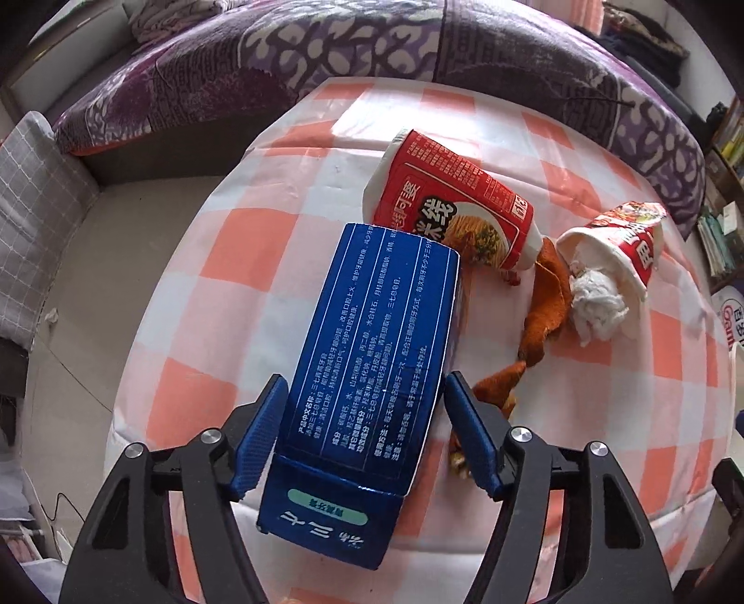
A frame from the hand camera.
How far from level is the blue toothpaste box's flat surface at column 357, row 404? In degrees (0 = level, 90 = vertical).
5 deg
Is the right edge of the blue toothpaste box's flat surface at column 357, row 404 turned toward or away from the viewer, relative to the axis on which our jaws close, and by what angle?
toward by 8 deg
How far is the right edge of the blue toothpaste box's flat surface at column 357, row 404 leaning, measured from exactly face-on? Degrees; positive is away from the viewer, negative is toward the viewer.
-8
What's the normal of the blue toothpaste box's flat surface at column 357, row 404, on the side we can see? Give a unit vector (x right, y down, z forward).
x=-0.10, y=-0.37, z=-0.92
